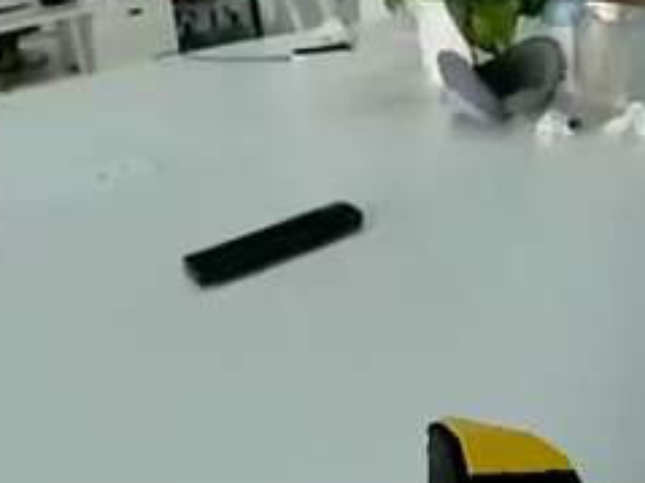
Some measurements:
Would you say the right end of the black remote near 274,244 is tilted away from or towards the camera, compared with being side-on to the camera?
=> Away.
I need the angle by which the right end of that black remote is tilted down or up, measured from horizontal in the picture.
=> Up by 21 degrees.
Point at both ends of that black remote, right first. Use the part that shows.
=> 360,210 and 188,275
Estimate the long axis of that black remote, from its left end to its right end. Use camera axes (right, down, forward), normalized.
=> [0.82, -0.32, 0.46]
